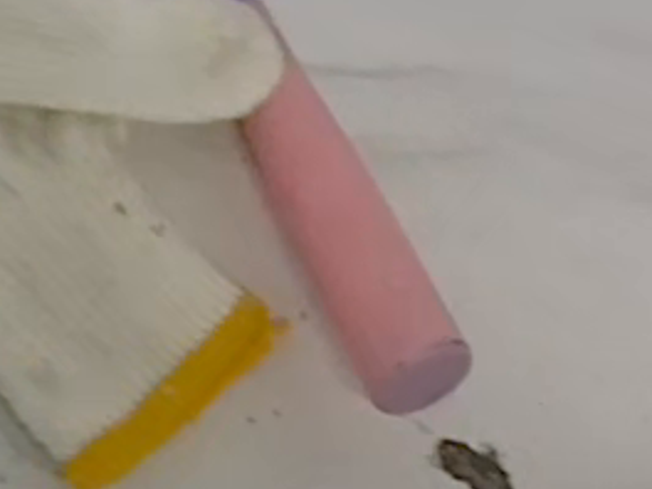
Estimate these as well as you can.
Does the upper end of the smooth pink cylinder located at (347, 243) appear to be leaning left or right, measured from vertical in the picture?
left

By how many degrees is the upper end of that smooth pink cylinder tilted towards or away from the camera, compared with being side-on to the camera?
away by 31 deg

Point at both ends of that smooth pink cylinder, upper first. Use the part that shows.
(256, 73) and (432, 403)

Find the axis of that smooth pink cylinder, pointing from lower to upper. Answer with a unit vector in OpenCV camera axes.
(-0.41, -0.75, 0.52)

